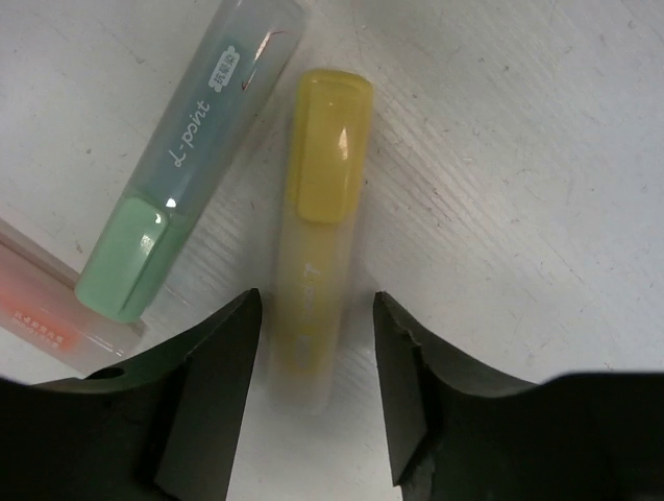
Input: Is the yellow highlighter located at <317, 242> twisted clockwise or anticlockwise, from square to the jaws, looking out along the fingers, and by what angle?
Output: Clockwise by 9°.
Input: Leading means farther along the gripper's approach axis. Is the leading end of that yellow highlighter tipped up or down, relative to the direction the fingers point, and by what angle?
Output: Up by 60°.
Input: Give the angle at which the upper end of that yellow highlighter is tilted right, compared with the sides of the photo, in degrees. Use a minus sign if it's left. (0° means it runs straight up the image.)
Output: 8
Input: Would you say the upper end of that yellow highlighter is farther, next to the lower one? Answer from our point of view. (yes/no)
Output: No.
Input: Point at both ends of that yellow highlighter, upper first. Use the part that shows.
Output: <340, 71> and <294, 410>
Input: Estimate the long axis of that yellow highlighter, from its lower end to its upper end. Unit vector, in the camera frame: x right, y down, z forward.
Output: [0.14, -0.93, -0.34]
